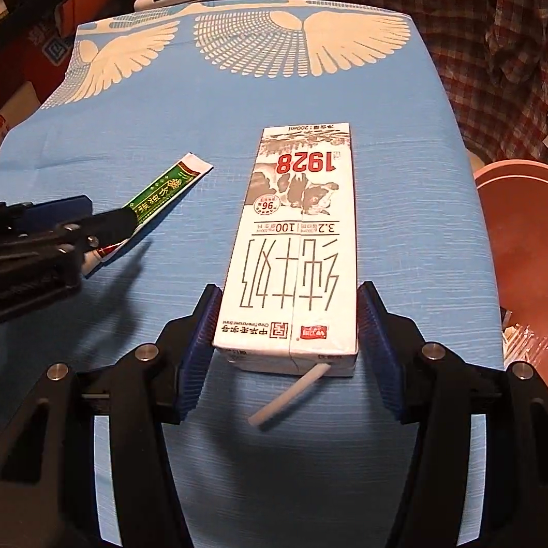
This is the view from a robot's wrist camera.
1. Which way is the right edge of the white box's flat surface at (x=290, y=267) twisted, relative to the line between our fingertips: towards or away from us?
towards
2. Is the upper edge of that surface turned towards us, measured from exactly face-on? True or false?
false
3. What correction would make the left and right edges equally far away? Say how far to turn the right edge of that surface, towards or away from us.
turn it 10° away from us
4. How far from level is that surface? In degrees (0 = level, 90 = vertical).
5°
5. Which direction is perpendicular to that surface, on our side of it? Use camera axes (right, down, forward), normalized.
[-0.19, -0.49, -0.85]
